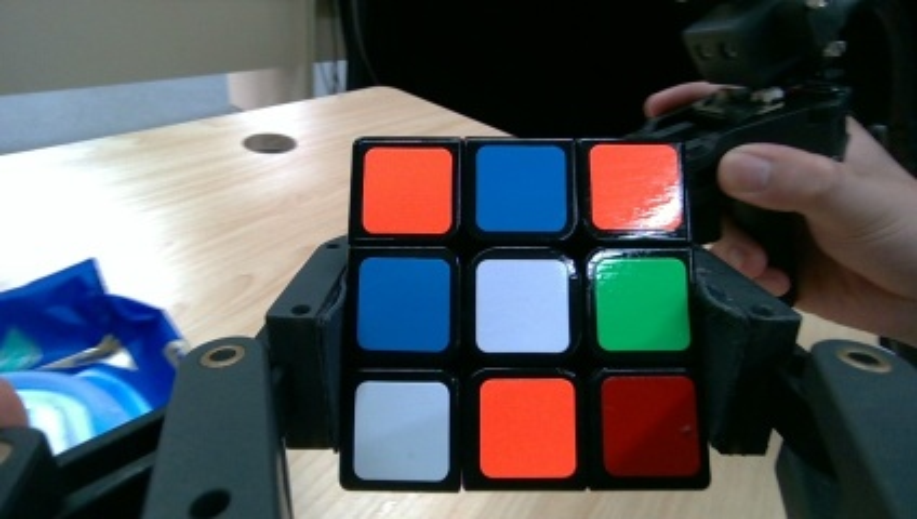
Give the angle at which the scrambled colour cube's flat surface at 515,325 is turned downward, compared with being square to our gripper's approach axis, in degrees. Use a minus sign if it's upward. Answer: -27
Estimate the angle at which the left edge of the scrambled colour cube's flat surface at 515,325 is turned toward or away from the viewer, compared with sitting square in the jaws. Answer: Away from the viewer by 2 degrees
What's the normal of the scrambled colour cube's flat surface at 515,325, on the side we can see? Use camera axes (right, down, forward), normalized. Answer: (-0.03, -0.17, -0.99)
